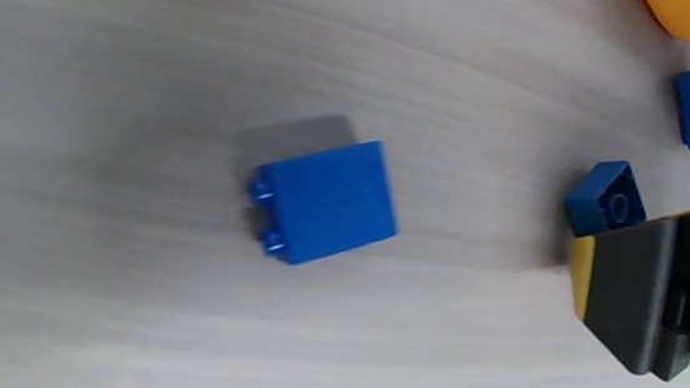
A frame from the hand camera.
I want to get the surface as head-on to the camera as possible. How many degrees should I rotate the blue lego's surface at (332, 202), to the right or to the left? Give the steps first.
Normal (right, down, forward): [0.41, -0.03, -0.91]
Result: turn it 23° to the left
